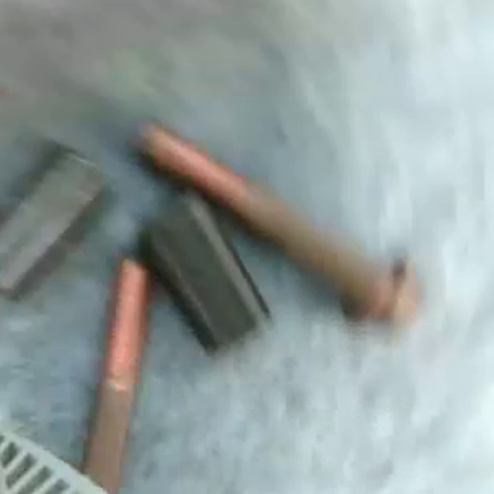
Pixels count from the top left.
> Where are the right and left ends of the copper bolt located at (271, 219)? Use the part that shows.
(411, 319) and (144, 128)
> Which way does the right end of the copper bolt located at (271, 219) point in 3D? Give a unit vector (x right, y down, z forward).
x=0.77, y=0.59, z=0.24
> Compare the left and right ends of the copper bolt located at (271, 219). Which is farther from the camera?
Right.
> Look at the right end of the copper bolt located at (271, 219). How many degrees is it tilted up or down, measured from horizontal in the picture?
Down by 36 degrees.
